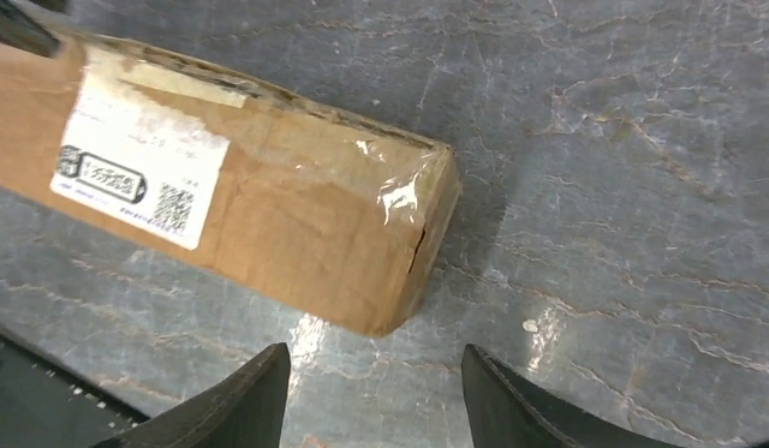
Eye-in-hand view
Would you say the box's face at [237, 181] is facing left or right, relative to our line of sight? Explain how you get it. Normal (right, down, forward): (-0.21, -0.07, -0.97)
Result: left
